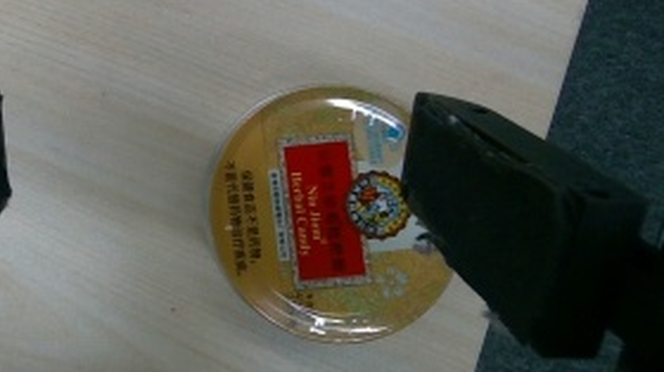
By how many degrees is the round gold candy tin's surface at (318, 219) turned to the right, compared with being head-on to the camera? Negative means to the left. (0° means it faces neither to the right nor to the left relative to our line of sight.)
16
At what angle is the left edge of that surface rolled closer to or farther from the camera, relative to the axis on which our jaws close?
2 degrees farther.
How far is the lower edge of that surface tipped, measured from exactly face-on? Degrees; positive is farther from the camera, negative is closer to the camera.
6
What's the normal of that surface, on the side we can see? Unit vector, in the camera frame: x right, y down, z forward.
[0.29, 0.04, -0.96]
